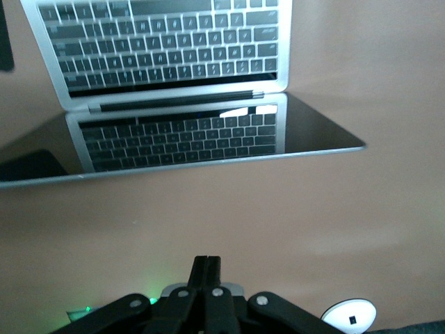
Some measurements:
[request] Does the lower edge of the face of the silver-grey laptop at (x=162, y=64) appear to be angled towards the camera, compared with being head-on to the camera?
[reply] no
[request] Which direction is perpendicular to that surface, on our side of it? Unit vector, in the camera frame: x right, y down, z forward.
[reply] x=0.11, y=0.48, z=-0.87
